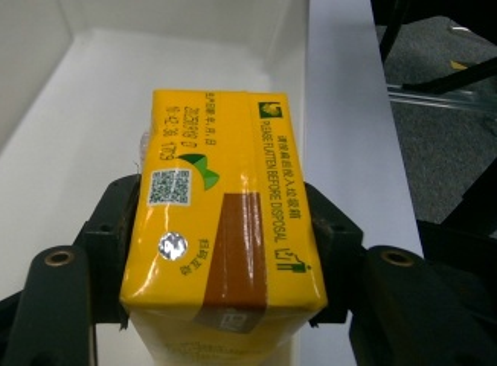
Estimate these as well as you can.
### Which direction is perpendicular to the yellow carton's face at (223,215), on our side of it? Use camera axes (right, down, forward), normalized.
(0.17, -0.54, -0.82)

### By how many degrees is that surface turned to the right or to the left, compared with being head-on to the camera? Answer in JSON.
{"direction": "right", "degrees": 7}

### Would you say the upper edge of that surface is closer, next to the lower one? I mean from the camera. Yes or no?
no

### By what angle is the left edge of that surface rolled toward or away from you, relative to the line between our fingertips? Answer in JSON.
{"direction": "away", "degrees": 1}

